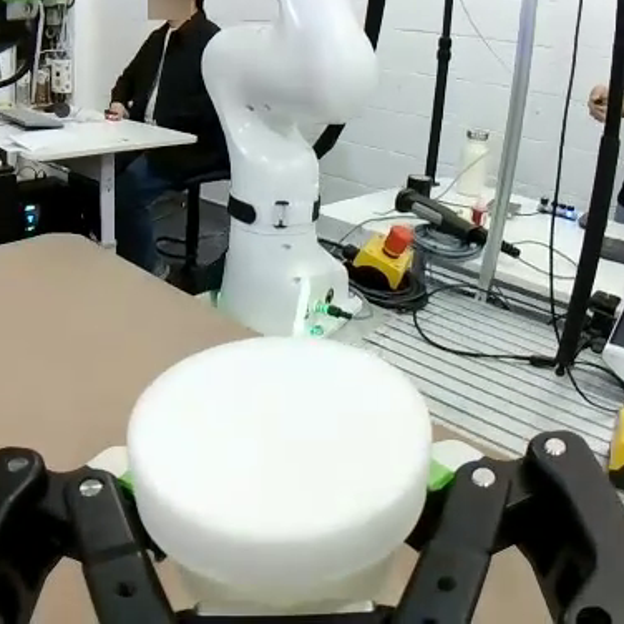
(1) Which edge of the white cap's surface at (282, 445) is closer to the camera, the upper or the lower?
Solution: Lower
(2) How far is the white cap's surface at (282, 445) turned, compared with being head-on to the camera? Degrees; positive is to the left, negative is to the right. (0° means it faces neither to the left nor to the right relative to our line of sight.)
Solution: 3
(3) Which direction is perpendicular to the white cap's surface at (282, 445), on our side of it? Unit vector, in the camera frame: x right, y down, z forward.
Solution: [-0.01, -0.81, -0.59]
